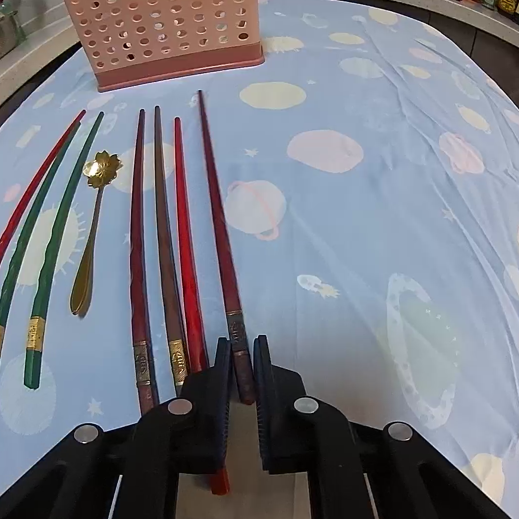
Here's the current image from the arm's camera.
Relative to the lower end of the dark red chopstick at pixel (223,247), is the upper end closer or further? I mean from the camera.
further
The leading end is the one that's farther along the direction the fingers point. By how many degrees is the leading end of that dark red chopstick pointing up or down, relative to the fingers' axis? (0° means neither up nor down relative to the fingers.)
up by 46°
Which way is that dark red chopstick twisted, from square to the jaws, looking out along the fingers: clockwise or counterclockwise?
counterclockwise
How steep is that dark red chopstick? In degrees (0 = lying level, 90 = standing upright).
0°
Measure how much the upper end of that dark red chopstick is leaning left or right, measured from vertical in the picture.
left by 9°
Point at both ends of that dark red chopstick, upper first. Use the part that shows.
(199,90) and (250,404)
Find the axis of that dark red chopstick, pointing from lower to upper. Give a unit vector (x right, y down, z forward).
(-0.19, -0.84, 0.50)
